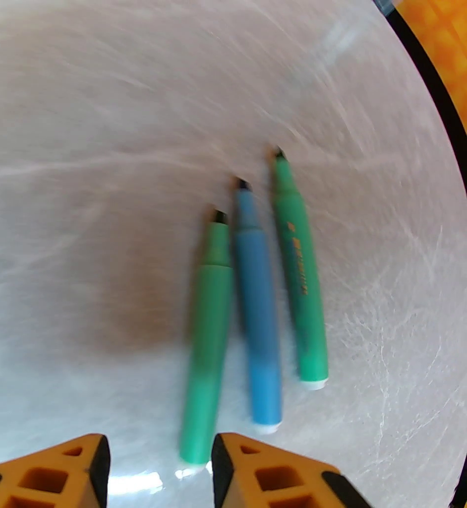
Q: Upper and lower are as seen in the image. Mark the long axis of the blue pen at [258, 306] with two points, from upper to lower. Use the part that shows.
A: [238, 179] and [267, 433]
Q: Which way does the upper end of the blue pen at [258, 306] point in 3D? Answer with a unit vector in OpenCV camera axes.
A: (-0.14, -0.98, 0.13)
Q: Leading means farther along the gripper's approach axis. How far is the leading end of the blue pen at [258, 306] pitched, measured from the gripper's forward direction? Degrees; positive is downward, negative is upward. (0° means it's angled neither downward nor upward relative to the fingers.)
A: -57
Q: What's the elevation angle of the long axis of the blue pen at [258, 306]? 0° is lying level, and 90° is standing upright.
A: 3 deg
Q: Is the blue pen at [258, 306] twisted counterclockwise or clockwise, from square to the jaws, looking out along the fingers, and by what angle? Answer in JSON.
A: {"direction": "CCW", "degrees": 7}
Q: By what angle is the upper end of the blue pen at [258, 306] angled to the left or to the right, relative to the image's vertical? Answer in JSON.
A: {"direction": "left", "degrees": 7}
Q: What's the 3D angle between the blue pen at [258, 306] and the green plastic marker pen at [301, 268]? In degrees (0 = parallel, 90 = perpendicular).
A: 2 deg
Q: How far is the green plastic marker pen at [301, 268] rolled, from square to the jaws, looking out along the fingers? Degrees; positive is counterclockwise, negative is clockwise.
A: 9
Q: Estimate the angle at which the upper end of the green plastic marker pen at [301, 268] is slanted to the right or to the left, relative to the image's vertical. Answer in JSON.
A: {"direction": "left", "degrees": 9}
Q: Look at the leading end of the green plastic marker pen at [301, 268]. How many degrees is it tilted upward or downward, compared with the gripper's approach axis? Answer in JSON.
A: {"direction": "up", "degrees": 58}
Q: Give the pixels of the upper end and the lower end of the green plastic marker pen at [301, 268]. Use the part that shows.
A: [274, 149] and [313, 390]
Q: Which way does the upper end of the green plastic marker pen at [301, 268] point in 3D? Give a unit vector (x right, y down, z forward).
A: (-0.16, -0.98, 0.11)
